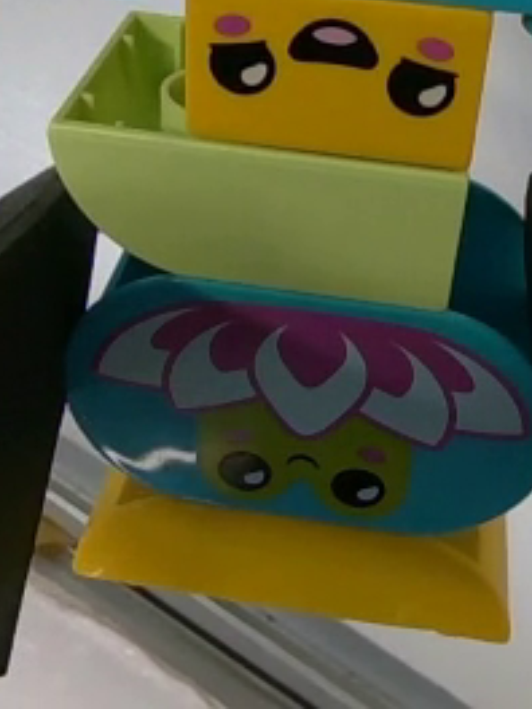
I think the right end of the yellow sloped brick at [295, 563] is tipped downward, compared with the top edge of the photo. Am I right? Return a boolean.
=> True
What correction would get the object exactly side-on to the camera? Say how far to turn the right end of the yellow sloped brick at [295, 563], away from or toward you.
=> Turn it 4 degrees away from me
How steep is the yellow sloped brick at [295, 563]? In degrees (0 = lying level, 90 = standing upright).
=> 9 degrees
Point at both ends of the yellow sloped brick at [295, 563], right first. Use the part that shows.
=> [513, 598] and [79, 527]
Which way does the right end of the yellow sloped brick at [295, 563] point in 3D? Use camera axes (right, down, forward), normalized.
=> (0.98, 0.15, -0.12)
